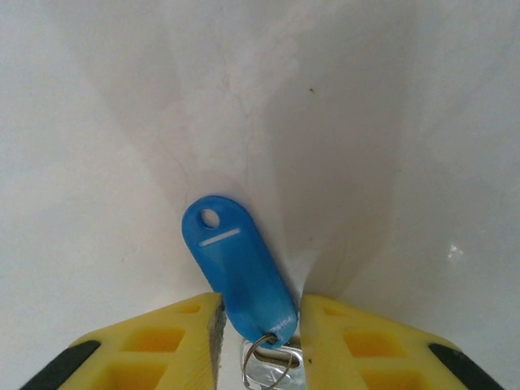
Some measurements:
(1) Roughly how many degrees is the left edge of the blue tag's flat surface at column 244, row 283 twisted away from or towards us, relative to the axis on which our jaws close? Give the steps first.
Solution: Normal (right, down, forward): (-0.19, 0.32, -0.93)
Line between the fingertips: (1.00, 0.01, 0.00)
Result: 10° away
